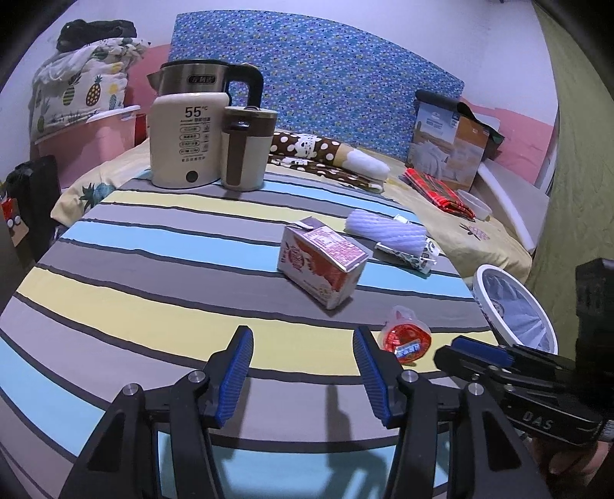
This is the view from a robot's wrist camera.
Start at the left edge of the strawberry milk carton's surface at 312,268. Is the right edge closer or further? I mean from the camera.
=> closer
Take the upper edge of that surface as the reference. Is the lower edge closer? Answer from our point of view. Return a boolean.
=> false
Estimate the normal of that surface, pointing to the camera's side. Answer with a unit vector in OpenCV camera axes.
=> [-0.65, 0.30, -0.70]
